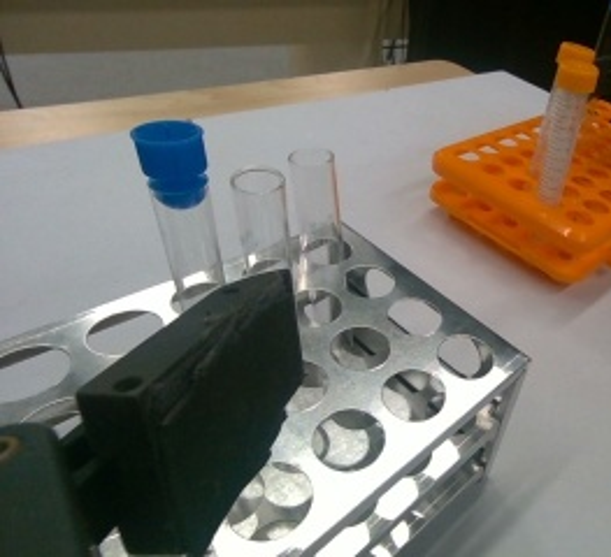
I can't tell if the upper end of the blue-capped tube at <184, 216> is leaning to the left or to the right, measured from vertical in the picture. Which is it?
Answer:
left
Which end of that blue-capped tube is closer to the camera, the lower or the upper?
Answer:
upper
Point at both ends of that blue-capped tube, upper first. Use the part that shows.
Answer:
<162, 121> and <205, 305>
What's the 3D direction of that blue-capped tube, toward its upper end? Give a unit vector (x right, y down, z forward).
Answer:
x=-0.03, y=-0.73, z=-0.68
